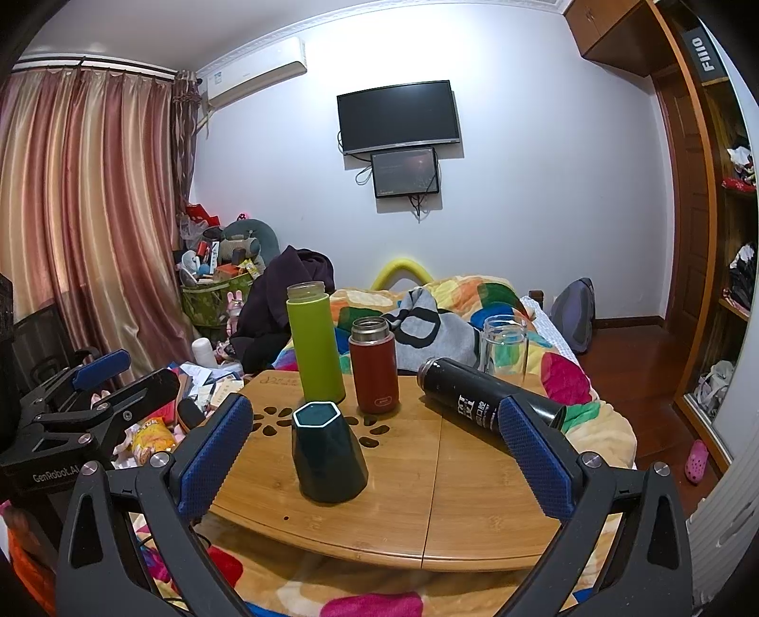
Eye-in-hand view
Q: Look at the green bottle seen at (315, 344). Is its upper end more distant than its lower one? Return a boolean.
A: false
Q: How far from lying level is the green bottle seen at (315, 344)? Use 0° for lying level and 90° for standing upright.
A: 89 degrees
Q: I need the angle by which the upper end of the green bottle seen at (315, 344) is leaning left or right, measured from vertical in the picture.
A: 10 degrees left
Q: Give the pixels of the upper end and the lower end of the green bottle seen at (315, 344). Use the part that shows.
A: (305, 282) and (326, 404)
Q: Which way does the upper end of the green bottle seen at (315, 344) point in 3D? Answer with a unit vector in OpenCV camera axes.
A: [-0.10, -0.96, -0.26]
